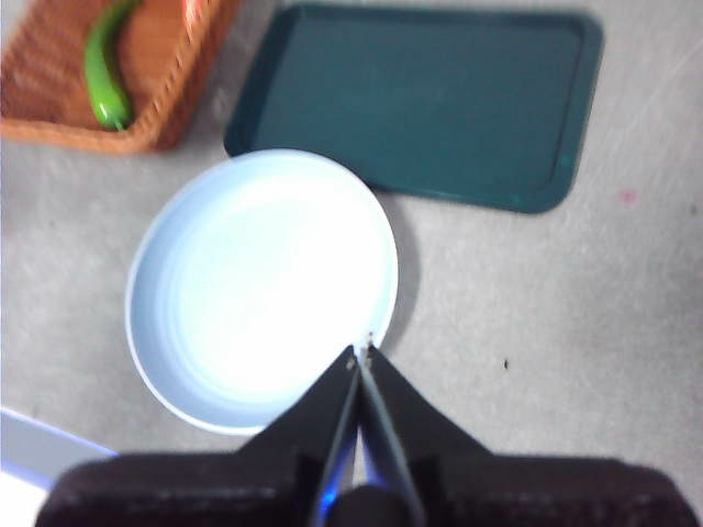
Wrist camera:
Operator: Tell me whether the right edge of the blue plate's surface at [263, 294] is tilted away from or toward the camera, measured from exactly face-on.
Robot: Toward
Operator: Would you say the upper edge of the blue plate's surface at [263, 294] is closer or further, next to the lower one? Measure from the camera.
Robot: Further
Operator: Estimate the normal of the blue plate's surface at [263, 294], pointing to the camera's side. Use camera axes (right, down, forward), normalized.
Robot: (-0.28, -0.29, -0.91)
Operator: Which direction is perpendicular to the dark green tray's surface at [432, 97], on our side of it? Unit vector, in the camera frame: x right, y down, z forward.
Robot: (-0.27, -0.30, -0.91)
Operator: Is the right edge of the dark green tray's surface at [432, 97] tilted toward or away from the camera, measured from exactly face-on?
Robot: Toward
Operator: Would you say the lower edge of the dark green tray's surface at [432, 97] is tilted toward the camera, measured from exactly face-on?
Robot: Yep
